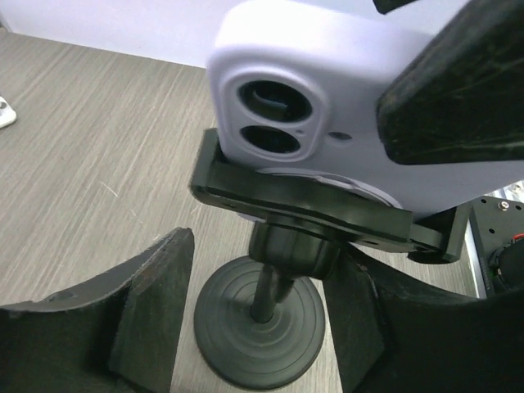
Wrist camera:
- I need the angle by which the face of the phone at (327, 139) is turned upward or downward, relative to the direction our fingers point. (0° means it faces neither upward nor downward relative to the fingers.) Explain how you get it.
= Normal (right, down, forward): [-0.21, 0.92, -0.34]
Fingers: [-0.01, -0.77, 0.64]
Result: 20 degrees down
